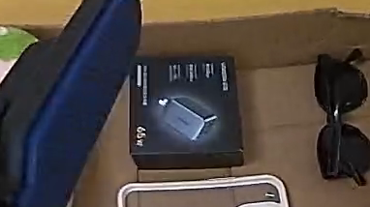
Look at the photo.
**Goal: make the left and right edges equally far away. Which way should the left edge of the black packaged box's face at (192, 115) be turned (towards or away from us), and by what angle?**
Turn it towards us by 4°.

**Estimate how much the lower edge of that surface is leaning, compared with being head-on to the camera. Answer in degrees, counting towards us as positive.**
21

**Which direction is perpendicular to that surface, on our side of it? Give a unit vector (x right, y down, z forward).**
x=-0.07, y=-0.37, z=-0.92

